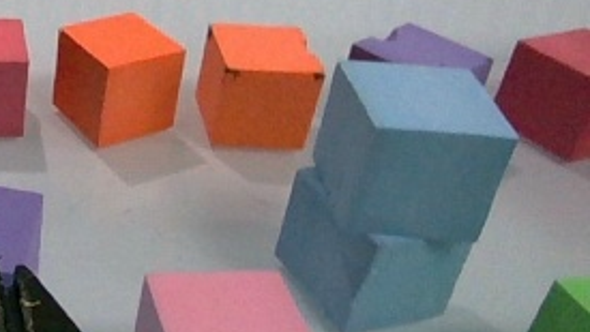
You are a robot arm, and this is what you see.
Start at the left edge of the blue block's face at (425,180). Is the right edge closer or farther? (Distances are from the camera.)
Farther.
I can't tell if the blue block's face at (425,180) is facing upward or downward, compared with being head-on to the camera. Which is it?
Down.
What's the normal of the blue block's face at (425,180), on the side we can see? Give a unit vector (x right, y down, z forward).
[0.19, 0.61, -0.77]
